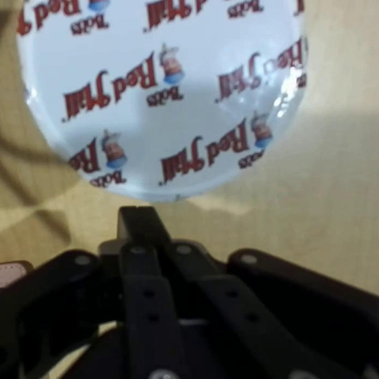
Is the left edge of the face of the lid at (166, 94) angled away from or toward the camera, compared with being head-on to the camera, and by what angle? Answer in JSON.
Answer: {"direction": "toward", "degrees": 18}
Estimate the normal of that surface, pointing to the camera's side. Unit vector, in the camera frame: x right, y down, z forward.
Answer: x=0.35, y=0.10, z=-0.93
